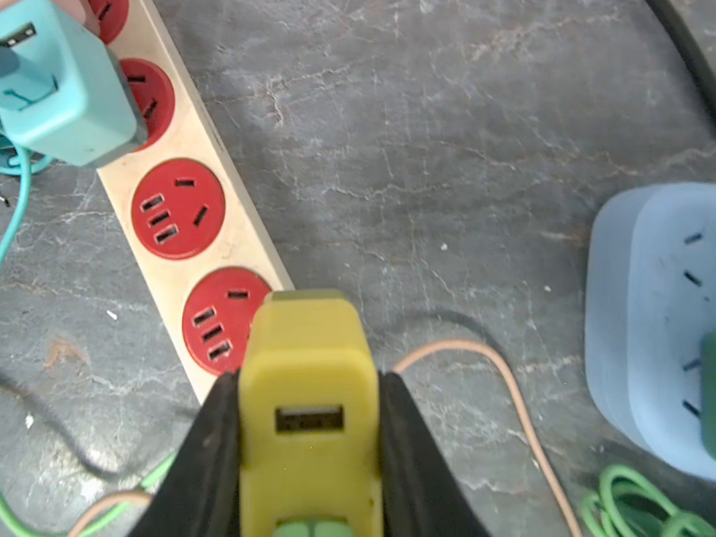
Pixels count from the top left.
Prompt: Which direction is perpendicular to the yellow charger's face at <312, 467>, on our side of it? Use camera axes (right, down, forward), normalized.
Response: x=0.09, y=0.18, z=-0.98

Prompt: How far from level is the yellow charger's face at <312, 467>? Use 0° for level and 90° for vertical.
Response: 5 deg

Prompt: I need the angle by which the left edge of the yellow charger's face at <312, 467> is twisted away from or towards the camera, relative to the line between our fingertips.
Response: away by 1 deg

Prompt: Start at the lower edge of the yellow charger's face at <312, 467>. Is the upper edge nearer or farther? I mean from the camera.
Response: nearer

